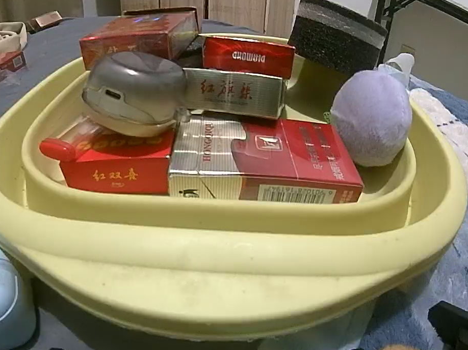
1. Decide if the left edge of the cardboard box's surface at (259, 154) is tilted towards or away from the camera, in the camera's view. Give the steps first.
Normal (right, down, forward): x=0.09, y=-0.74, z=-0.66
Result: towards
